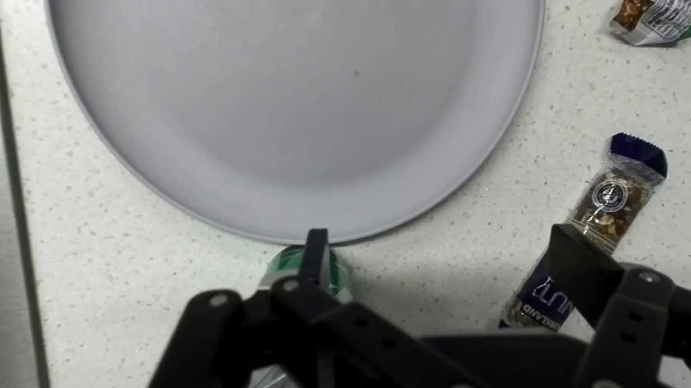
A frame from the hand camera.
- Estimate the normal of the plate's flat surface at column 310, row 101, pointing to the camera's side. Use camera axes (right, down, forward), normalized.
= (0.06, 0.13, -0.99)
